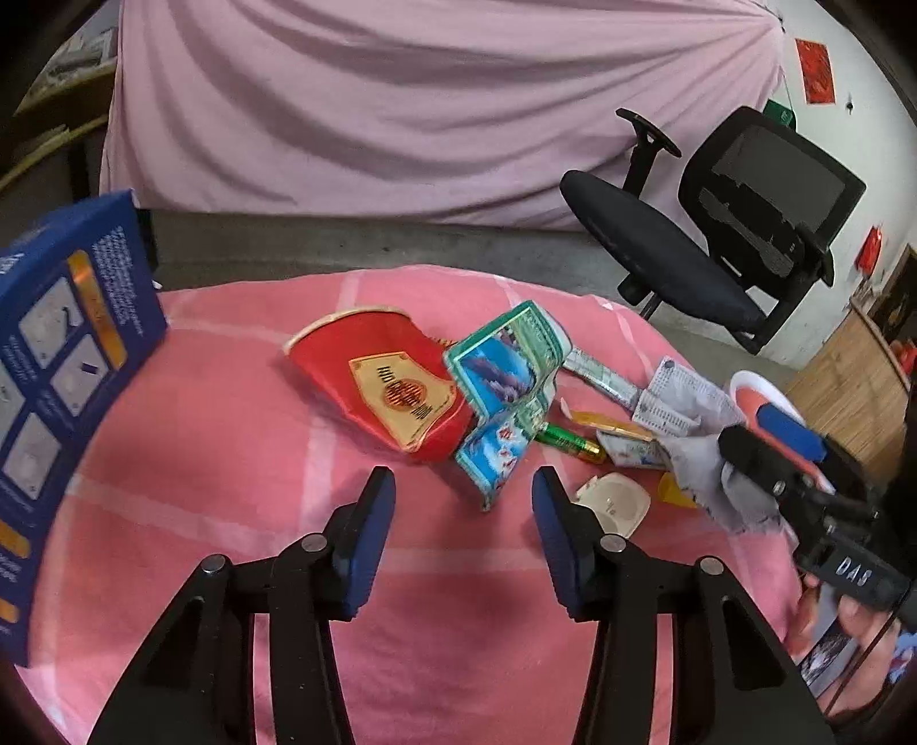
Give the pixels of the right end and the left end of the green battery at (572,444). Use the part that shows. (607,459) and (538,429)
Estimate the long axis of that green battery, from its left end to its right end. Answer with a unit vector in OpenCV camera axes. x=0.91, y=0.40, z=-0.14
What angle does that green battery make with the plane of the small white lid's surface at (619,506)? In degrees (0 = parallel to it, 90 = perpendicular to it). 1 degree
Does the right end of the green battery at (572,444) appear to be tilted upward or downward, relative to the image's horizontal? Down
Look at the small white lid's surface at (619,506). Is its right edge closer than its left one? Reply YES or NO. NO
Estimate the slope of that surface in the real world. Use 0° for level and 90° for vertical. 6 degrees
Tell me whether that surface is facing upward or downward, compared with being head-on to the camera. Up
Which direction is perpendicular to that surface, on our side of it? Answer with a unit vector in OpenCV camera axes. x=0.23, y=-0.76, z=-0.61
